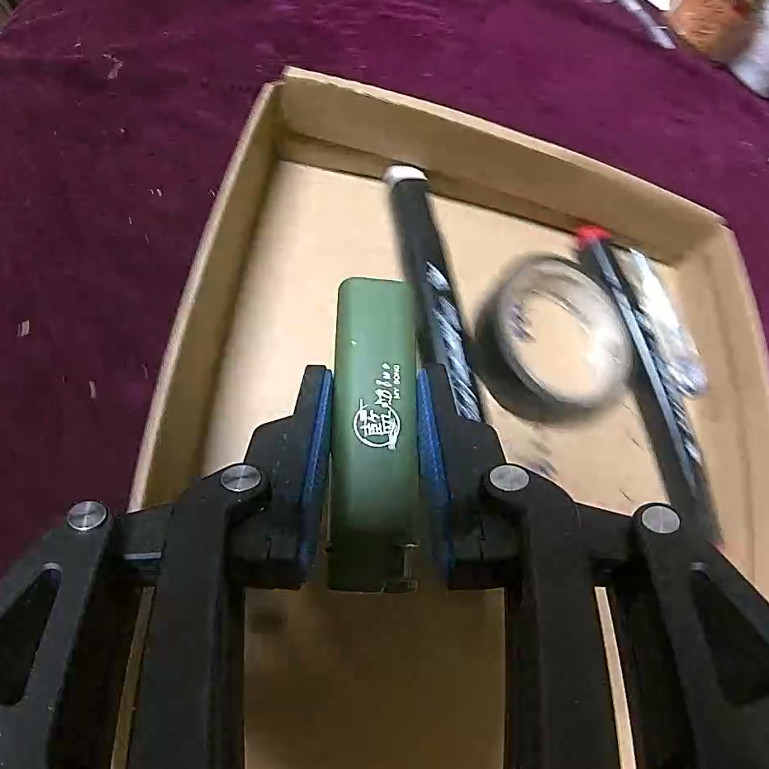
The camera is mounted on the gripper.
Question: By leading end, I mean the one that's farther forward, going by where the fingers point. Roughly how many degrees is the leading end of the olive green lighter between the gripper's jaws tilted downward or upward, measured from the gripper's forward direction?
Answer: 42° upward

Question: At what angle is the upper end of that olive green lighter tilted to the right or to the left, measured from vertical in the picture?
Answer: 1° to the right

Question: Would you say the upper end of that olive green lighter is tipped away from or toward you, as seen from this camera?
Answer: Away from me

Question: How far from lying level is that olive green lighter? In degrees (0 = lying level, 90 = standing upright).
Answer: 2°

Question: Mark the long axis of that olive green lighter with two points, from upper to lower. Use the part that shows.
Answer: (378, 278) and (372, 591)

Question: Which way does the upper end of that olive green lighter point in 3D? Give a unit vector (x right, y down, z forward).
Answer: x=0.01, y=-0.95, z=0.31

